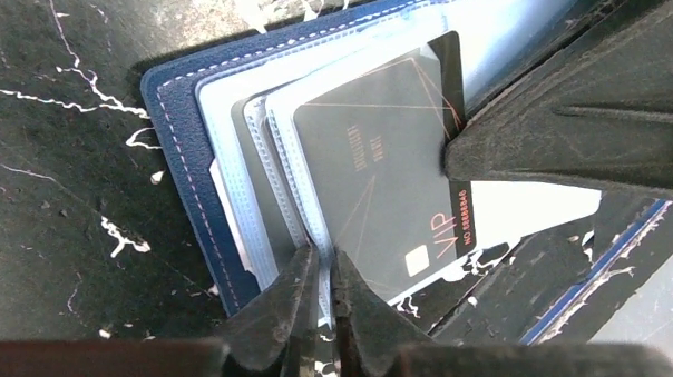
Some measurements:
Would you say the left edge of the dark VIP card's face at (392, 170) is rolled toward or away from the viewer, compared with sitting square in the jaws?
Toward the viewer.
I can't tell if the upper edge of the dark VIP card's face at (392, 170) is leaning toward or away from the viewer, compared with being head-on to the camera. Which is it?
Toward the viewer.
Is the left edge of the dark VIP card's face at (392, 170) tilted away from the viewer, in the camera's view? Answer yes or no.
No.
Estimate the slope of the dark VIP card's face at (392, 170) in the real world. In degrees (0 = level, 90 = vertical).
3°.
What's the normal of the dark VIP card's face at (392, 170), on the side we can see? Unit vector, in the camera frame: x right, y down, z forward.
x=0.44, y=0.37, z=-0.82
